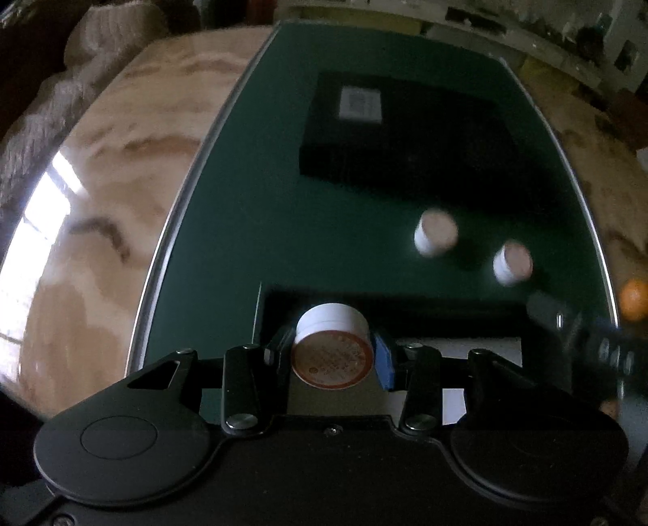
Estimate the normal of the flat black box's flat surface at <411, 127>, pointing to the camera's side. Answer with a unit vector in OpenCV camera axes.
(0.03, -0.41, -0.91)

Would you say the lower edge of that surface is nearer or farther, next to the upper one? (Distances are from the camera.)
nearer

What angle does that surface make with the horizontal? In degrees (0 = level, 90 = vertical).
1 degree

